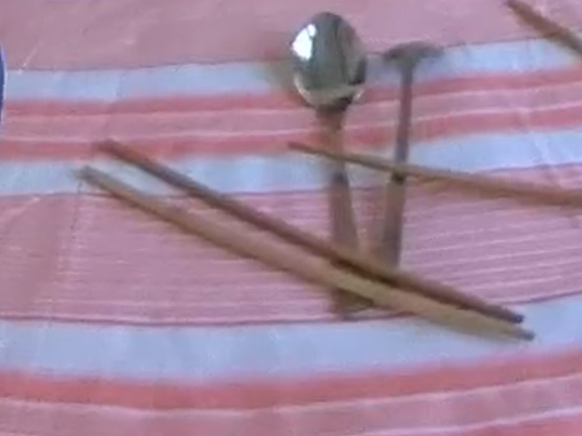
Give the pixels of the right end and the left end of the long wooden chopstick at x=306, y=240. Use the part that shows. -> x=519, y=321 and x=101, y=141
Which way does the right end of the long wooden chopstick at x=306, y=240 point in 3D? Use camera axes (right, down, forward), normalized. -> [0.82, 0.36, -0.44]
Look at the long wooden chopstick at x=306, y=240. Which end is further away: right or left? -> The left end
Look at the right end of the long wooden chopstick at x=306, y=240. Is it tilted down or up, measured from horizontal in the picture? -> Down
